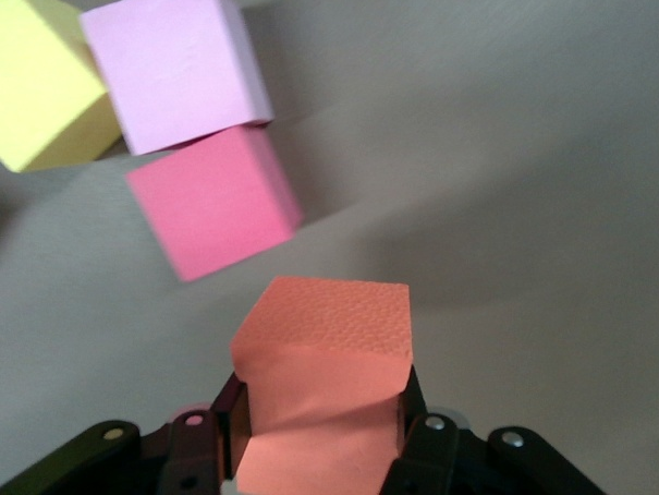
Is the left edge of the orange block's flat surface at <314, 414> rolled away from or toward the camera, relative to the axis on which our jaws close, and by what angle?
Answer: 5 degrees away
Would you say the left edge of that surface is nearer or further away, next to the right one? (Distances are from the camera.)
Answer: Further away
